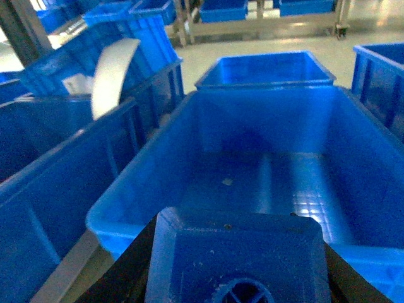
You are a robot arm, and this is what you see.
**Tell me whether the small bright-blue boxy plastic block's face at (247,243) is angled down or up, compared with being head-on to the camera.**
Up

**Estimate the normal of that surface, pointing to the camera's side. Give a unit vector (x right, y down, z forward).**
x=0.02, y=-0.48, z=-0.88

